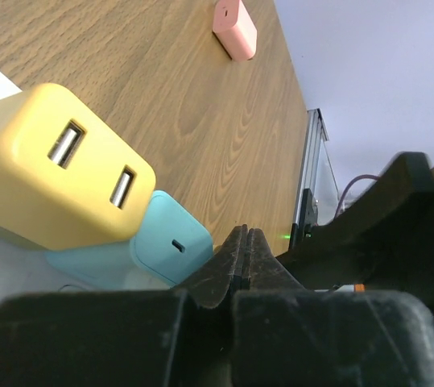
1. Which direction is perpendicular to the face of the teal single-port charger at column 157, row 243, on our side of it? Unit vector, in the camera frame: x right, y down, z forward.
x=0.85, y=-0.08, z=-0.53
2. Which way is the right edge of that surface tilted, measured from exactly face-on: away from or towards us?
away from us
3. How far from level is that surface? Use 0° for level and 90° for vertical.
2°
